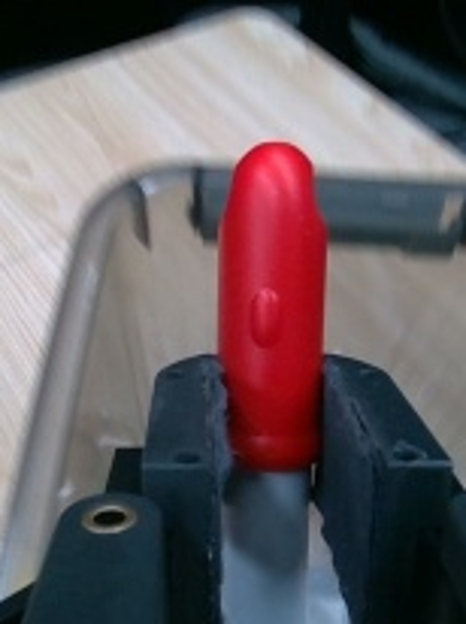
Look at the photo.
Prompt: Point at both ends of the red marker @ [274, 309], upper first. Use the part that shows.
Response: [281, 143] and [268, 468]

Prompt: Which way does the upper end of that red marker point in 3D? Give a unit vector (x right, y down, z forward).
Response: x=0.04, y=-1.00, z=0.06

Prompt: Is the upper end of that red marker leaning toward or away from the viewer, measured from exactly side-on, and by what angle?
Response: away from the viewer by 4°

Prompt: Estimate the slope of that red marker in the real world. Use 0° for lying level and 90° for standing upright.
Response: 35°

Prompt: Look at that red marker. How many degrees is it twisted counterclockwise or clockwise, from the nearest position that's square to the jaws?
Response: clockwise by 2°

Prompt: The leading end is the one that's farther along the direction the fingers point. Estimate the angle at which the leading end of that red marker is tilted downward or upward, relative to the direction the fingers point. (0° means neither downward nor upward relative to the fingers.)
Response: upward by 73°

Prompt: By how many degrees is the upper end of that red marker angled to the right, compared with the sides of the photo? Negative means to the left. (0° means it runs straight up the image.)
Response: 2

